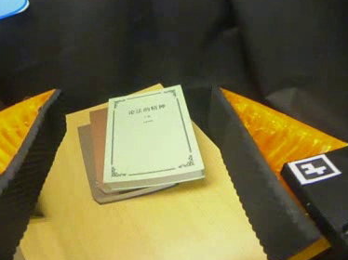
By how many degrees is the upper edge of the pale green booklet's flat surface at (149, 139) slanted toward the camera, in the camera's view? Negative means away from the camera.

-32

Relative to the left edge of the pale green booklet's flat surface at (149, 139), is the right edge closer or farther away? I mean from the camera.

closer

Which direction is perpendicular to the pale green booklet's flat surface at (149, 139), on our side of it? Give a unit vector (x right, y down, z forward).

(-0.24, -0.53, -0.81)

